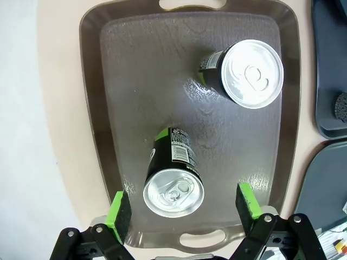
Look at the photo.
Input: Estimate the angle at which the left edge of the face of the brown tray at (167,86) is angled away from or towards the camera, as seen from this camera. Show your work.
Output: Normal (right, down, forward): x=0.02, y=0.31, z=-0.95
Result: 0 degrees
